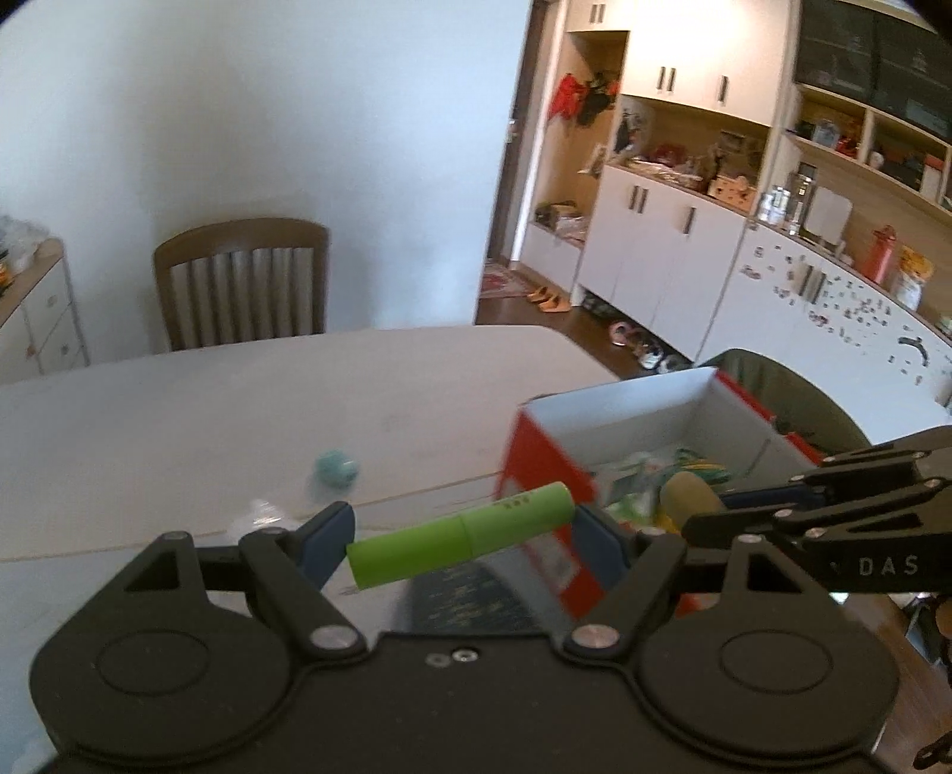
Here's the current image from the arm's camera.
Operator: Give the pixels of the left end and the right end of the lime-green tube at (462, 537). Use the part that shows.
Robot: (351, 568) and (572, 499)
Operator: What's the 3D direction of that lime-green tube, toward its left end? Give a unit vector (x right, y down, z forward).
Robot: [-0.94, 0.23, -0.26]
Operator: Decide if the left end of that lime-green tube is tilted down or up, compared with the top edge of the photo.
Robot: Down.
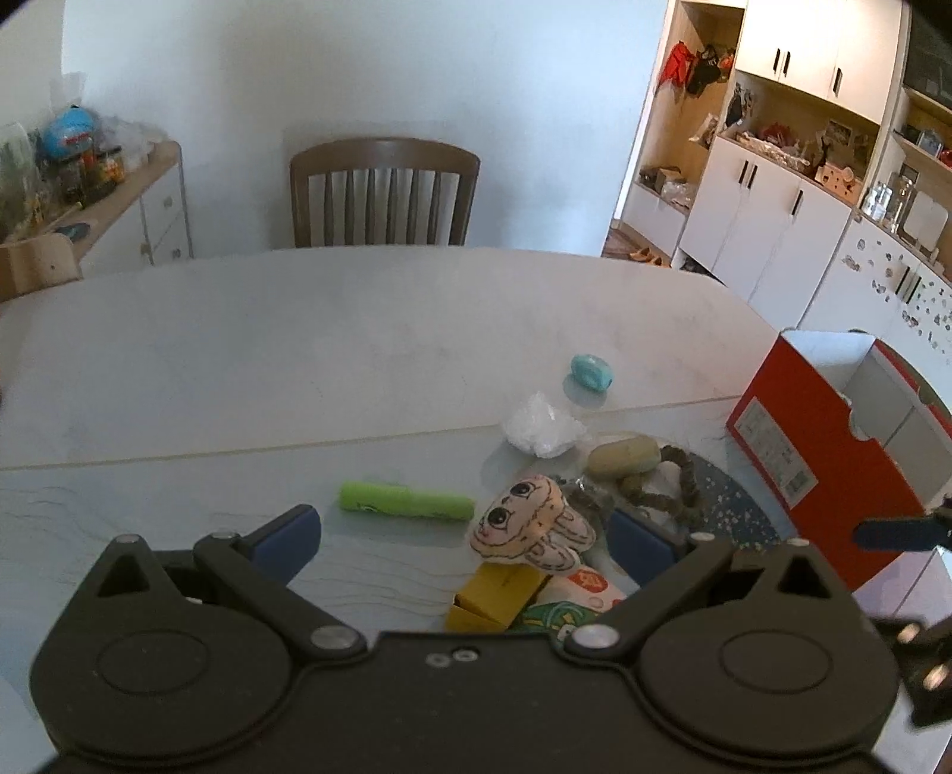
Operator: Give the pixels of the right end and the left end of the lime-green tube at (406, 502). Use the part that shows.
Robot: (474, 509) and (339, 494)
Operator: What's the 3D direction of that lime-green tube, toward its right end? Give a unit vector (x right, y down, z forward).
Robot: [0.98, 0.12, 0.12]
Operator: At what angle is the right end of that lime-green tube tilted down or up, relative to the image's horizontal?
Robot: 6° down.
